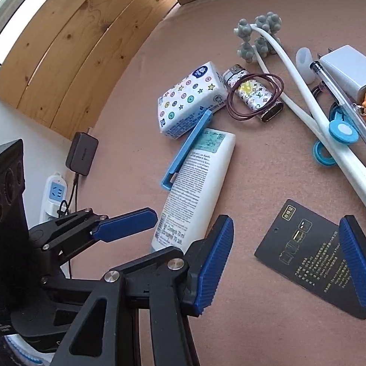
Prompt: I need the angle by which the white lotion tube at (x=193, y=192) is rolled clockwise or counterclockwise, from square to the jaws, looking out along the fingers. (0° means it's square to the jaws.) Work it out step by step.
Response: Ends: upper (x=222, y=128); lower (x=168, y=257)
Axis, lower to upper (right, down, forward): [0.42, -0.91, 0.05]
Fingers: [0.41, -0.35, 0.85]
Result: CW by 23°

